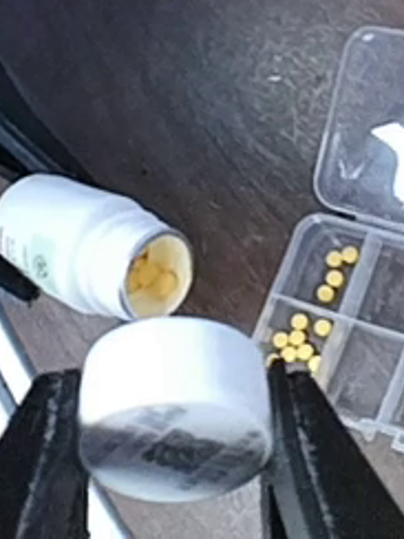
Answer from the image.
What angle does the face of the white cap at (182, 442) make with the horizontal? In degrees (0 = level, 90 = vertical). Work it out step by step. Normal (right, down, forward): x=0.10, y=0.67, z=-0.73
Up: x=-0.39, y=-0.23, z=-0.89
Result: 62 degrees
